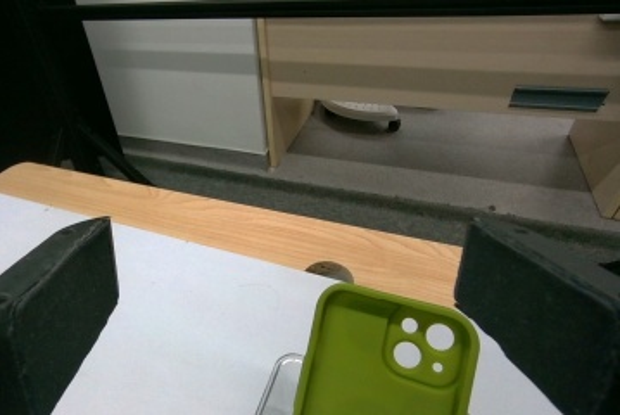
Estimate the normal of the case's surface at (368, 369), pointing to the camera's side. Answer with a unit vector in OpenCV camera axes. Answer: x=-0.16, y=-0.15, z=-0.98
